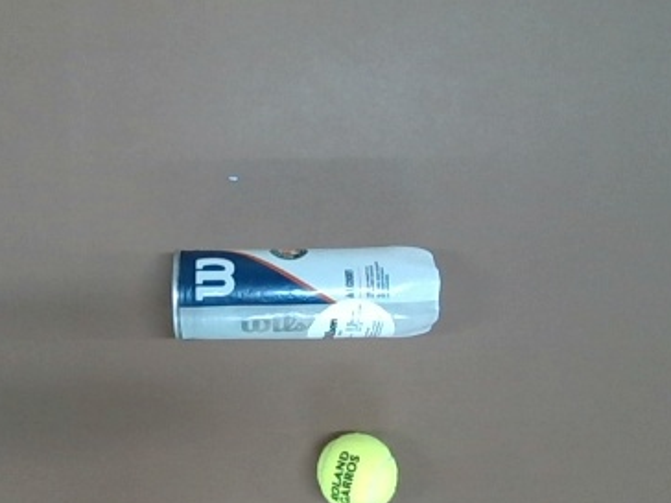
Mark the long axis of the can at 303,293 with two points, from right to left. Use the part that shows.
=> 439,291 and 172,296
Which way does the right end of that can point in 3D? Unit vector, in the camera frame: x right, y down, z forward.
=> x=0.99, y=-0.02, z=0.17
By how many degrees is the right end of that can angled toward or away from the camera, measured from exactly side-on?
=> 8 deg away from the camera
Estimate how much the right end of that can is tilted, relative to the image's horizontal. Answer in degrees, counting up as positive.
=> 1
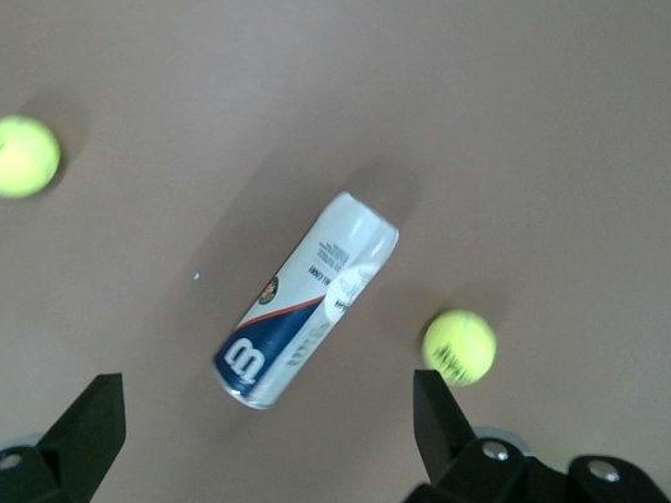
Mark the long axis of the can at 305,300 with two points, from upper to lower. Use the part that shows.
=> 371,209 and 234,397
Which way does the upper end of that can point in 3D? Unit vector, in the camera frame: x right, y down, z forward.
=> x=0.58, y=-0.81, z=-0.10
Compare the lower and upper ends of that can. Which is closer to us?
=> the upper end
